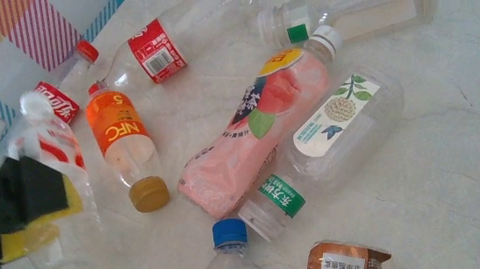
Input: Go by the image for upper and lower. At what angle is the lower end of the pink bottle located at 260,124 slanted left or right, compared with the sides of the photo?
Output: left by 38°
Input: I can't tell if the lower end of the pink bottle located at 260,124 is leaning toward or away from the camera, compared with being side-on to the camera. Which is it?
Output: toward
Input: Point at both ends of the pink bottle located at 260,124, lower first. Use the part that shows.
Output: 196,205 and 334,30
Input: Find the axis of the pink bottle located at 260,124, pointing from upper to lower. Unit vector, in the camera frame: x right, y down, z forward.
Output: [-0.61, 0.76, -0.22]
